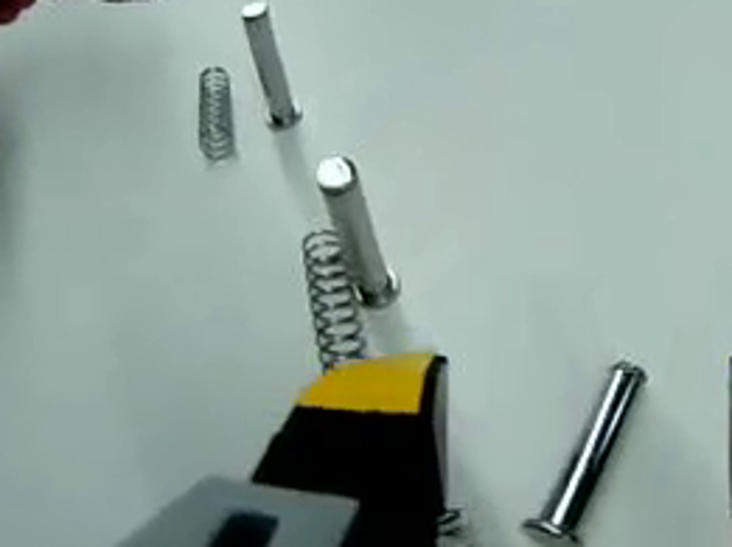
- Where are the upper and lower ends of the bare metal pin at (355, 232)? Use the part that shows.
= (330, 157) and (384, 306)
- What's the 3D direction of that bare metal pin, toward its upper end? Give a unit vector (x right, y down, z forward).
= [-0.21, -0.56, -0.80]
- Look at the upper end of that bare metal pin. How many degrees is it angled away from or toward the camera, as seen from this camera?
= 50 degrees toward the camera
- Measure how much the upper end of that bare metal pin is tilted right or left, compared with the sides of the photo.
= 20 degrees left
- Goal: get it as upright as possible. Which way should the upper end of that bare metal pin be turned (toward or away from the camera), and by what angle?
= Turn it 1 degree toward the camera
